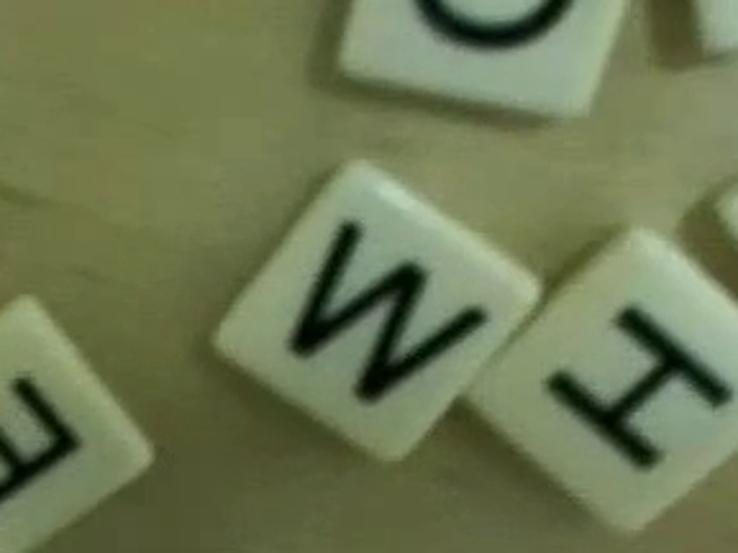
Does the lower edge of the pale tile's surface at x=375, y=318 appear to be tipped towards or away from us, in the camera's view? Away.
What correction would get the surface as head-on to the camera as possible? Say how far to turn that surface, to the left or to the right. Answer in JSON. {"turn": "left", "degrees": 3}
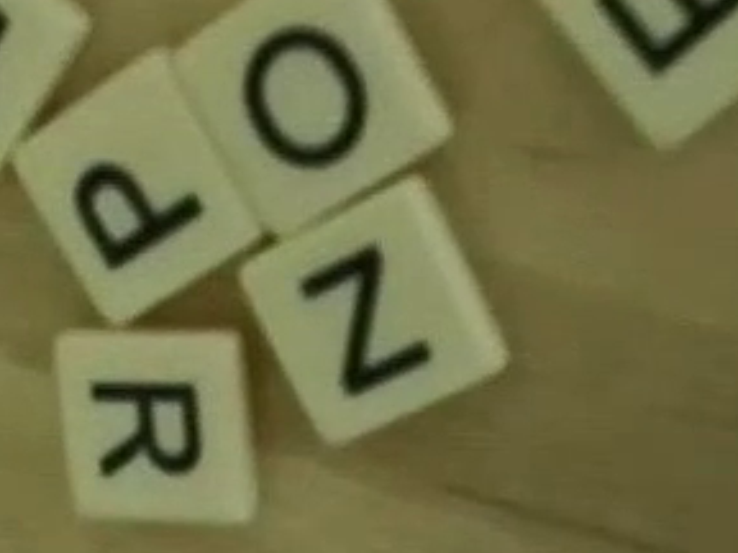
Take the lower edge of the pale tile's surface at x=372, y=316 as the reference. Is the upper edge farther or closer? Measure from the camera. Closer.
